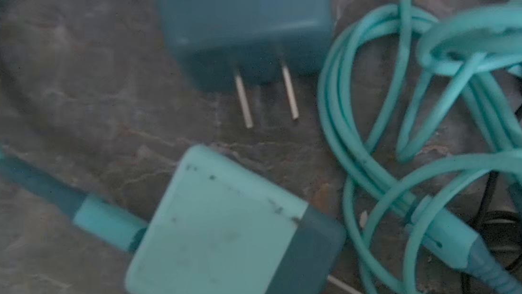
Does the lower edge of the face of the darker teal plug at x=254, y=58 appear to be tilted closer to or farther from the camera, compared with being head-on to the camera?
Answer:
Farther from the camera.
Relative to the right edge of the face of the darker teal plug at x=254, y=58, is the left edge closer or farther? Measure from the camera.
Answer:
Closer.
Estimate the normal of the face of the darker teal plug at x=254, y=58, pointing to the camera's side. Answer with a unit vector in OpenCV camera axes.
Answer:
(0.22, 0.93, -0.29)
